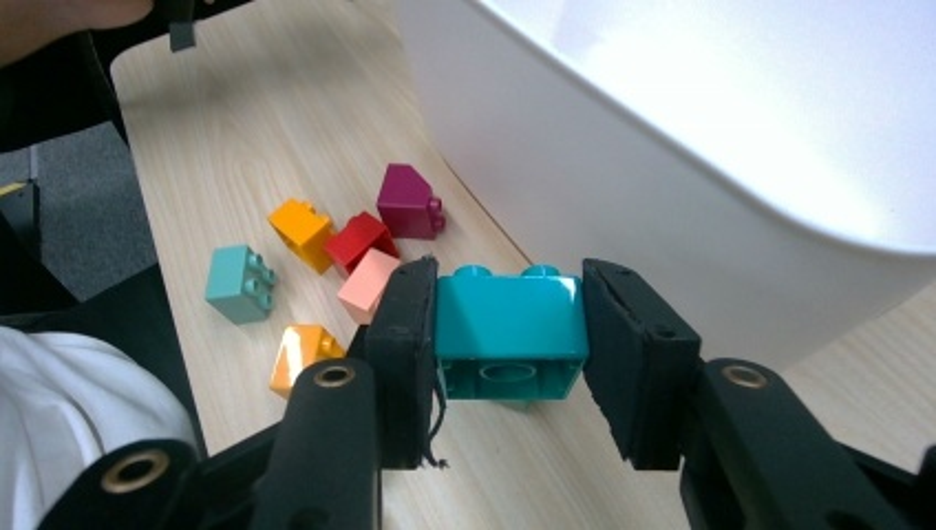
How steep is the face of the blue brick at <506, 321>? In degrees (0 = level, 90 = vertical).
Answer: 6°
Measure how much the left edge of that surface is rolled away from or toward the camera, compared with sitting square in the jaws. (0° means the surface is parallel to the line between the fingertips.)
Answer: away by 1°
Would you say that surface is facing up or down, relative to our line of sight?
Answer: up
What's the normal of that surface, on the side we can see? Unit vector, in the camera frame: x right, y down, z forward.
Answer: (0.00, -0.47, -0.88)
